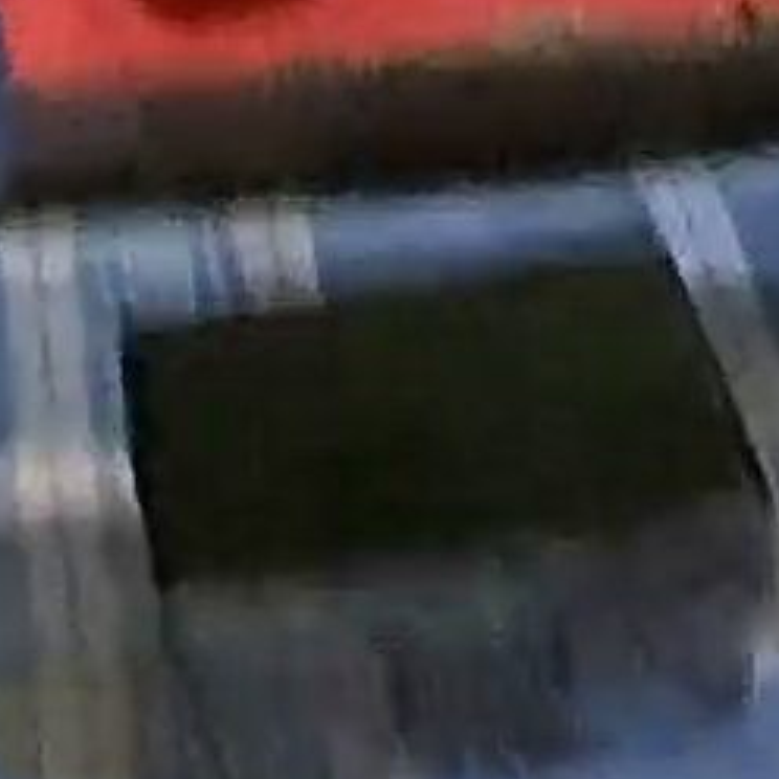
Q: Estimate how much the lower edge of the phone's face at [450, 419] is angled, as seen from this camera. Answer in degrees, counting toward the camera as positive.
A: 33
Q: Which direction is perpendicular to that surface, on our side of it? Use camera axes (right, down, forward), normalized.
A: [-0.05, -0.55, -0.83]
